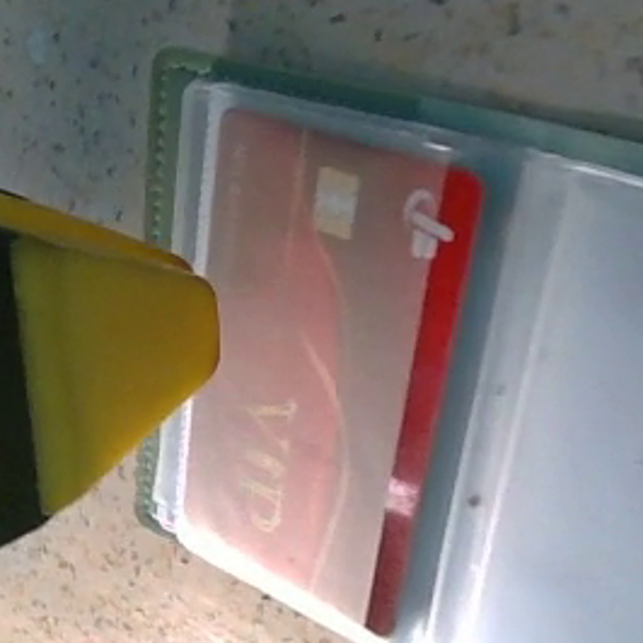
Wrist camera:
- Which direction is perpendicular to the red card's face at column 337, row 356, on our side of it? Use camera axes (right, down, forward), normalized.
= [-0.65, 0.13, -0.75]
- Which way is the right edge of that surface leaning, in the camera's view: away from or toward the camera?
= toward the camera
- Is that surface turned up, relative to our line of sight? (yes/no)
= no
